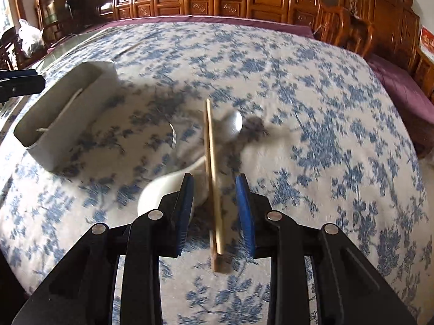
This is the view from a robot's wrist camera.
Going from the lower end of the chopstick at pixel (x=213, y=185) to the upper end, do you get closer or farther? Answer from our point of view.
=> farther
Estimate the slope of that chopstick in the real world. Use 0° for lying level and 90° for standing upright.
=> 1°
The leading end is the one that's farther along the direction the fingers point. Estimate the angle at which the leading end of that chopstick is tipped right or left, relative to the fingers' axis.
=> left by 6°
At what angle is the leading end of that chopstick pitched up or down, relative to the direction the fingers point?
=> up by 34°
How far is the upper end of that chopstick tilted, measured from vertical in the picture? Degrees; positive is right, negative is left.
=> -5
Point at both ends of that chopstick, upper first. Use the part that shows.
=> (x=205, y=99) and (x=221, y=271)
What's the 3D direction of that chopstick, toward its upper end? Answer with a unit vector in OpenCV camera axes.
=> x=-0.09, y=-0.84, z=0.53
